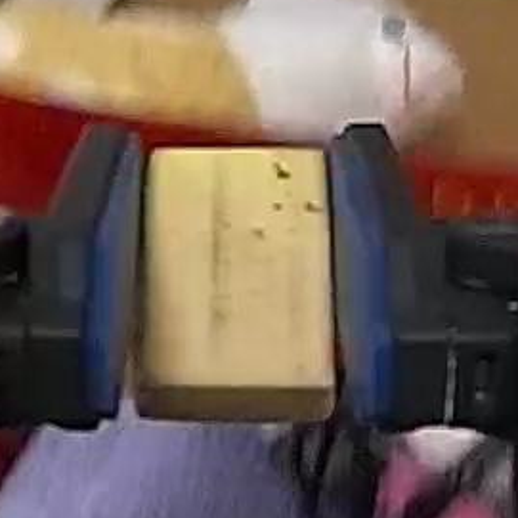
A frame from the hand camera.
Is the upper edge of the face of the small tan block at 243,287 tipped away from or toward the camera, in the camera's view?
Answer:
Away
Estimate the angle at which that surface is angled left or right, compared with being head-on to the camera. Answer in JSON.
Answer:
{"direction": "left", "degrees": 1}
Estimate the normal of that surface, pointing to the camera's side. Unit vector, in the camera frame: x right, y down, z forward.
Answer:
[-0.01, -0.57, -0.82]
